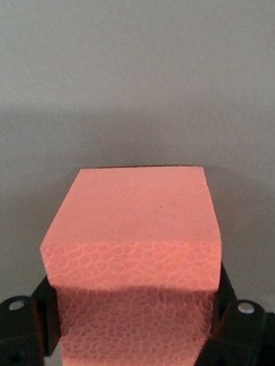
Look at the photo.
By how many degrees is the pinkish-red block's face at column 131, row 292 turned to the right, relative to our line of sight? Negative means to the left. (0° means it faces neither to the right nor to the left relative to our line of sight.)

-5

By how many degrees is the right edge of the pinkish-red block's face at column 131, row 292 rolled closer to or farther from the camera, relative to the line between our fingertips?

0°

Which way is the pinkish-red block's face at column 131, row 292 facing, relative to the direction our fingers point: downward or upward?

down

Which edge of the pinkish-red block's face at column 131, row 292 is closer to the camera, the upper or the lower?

upper

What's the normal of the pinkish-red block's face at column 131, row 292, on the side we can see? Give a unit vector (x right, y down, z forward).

[-0.06, 0.44, -0.90]

